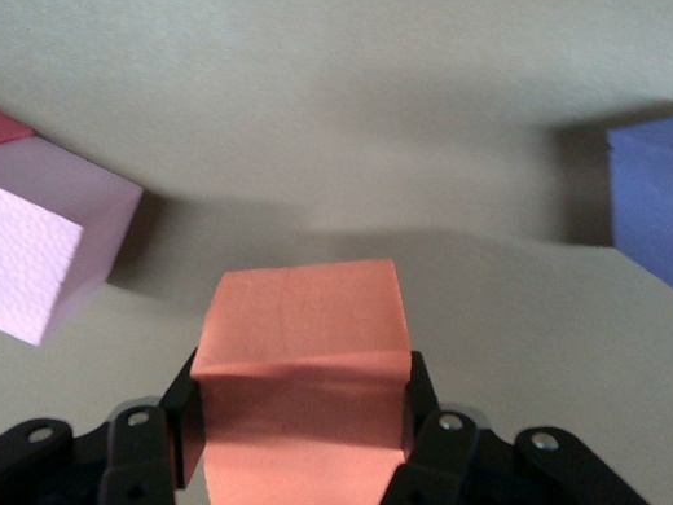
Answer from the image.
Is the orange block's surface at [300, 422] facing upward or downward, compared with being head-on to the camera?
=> down
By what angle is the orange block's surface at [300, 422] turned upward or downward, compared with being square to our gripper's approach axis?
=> down by 13°
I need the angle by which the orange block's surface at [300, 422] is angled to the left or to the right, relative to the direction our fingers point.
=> right by 1°
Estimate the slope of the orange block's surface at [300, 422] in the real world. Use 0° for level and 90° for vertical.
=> 3°
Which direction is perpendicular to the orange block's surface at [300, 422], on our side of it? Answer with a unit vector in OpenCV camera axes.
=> (0.02, 0.41, -0.91)
